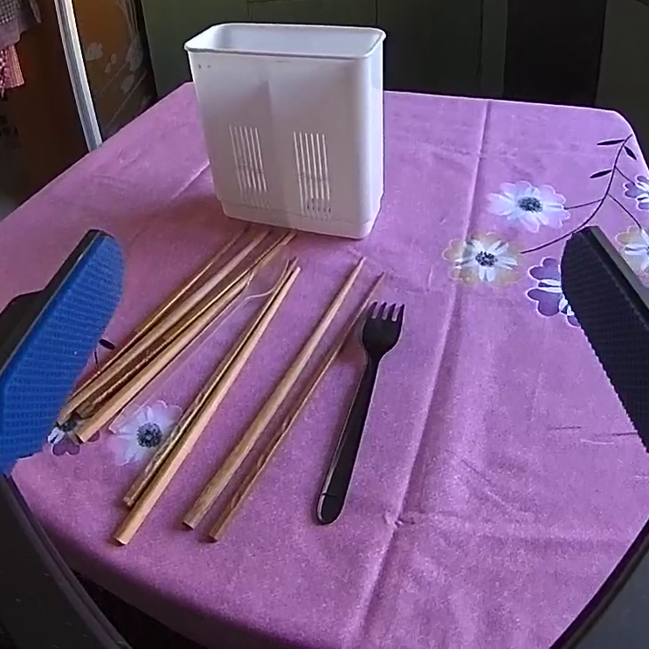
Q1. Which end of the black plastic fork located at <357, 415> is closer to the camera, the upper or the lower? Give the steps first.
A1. Ends: upper <389, 302>; lower <322, 524>
Axis, lower to upper (right, down, forward): [0.28, -0.78, 0.57]
Result: the lower end

